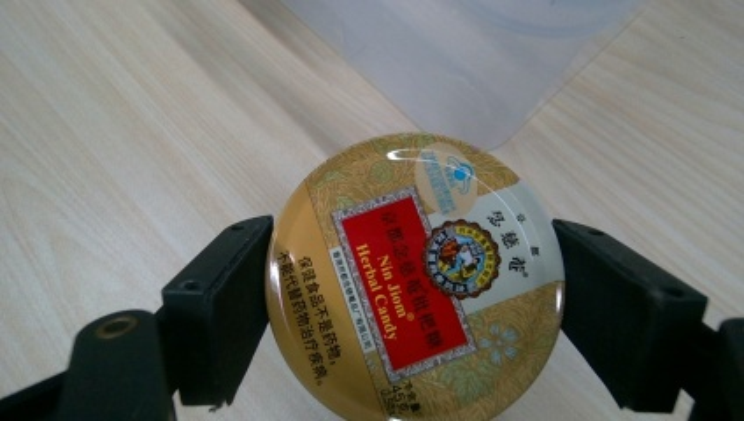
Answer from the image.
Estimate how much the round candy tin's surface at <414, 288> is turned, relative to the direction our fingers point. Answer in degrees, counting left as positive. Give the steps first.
Normal (right, down, forward): [0.01, -0.20, -0.98]
Fingers: [-0.01, -0.31, 0.95]
Result: 0
